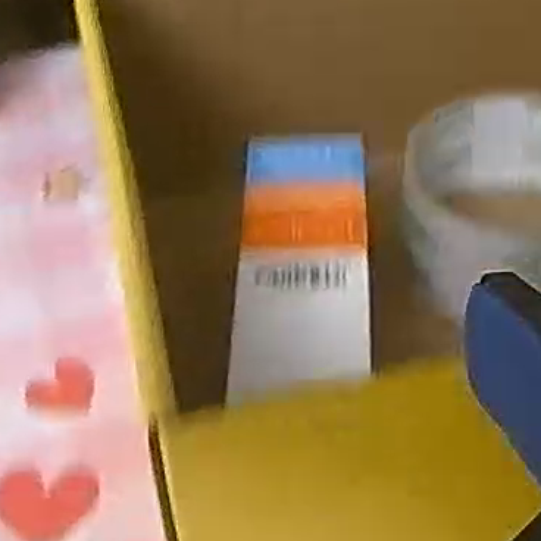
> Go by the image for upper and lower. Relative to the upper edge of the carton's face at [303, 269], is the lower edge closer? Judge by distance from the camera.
Yes
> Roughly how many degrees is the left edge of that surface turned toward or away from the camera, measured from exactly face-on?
Away by 2°
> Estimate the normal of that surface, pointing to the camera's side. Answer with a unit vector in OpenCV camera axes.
[-0.04, -0.69, -0.72]
